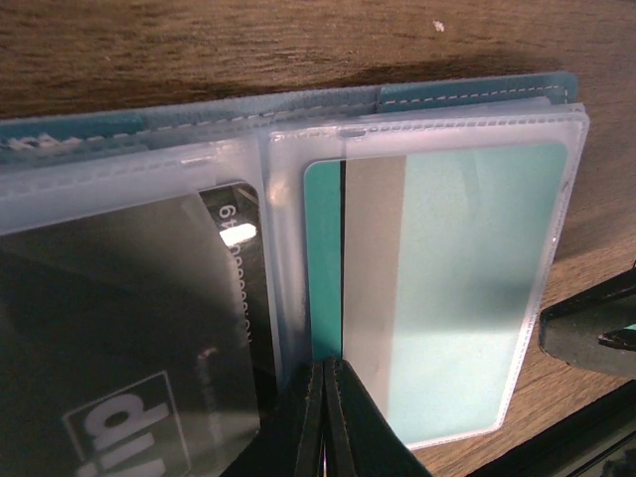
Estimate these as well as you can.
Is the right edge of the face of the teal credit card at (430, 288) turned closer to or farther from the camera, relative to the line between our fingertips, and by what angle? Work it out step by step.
Normal (right, down, forward): [0.19, 0.44, -0.88]
Line between the fingertips: [1.00, -0.01, -0.02]
Result: 11 deg farther from the camera
